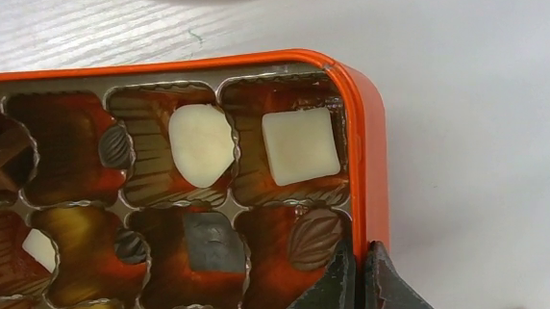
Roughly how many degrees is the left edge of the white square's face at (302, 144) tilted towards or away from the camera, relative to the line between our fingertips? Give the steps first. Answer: Normal (right, down, forward): (-0.10, 0.06, -0.99)
Line between the fingertips: (0.98, -0.01, -0.21)
Result: towards by 7 degrees
